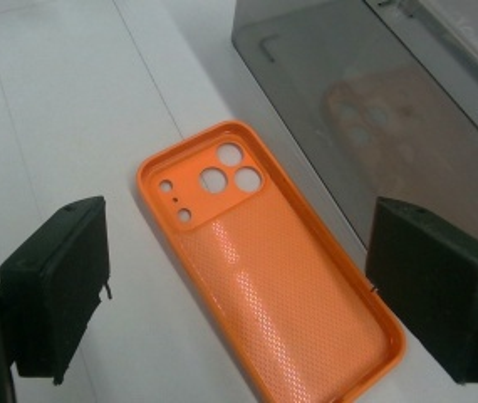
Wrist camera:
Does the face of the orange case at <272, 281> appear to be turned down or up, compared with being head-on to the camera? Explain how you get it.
Normal (right, down, forward): (0.15, -0.39, -0.91)
Result: up
